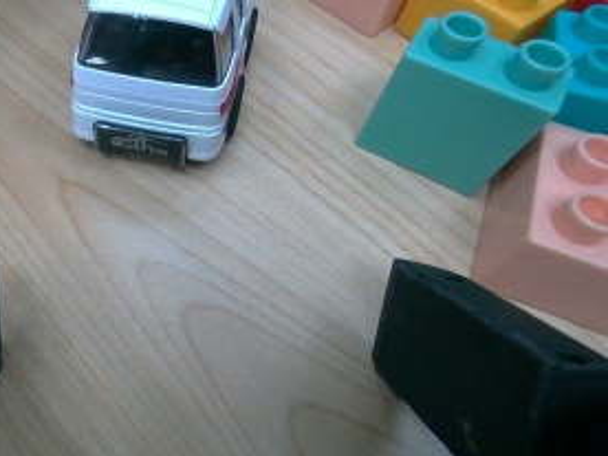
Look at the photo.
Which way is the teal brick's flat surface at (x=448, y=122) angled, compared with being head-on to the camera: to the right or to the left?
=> left
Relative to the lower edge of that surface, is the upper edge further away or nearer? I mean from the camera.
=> nearer
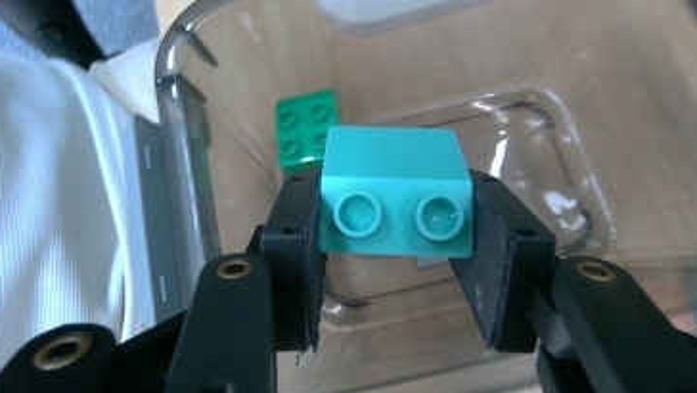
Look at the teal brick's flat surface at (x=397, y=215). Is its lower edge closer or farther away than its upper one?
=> farther away
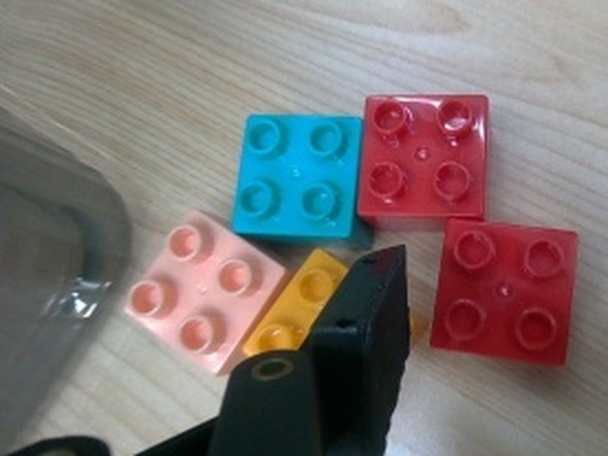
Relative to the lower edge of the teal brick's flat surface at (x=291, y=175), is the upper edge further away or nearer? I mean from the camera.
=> further away
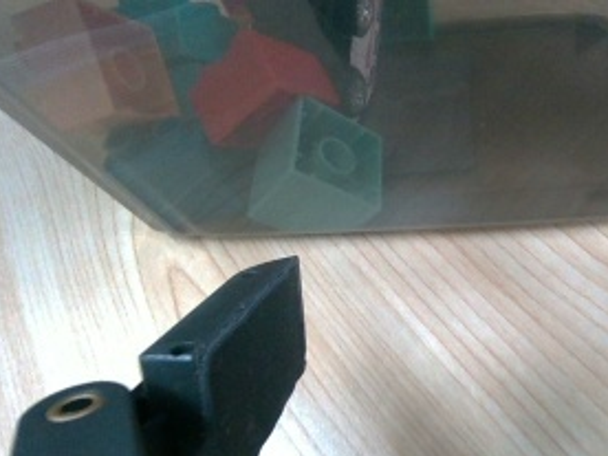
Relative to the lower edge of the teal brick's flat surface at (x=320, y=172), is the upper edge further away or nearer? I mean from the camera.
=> nearer
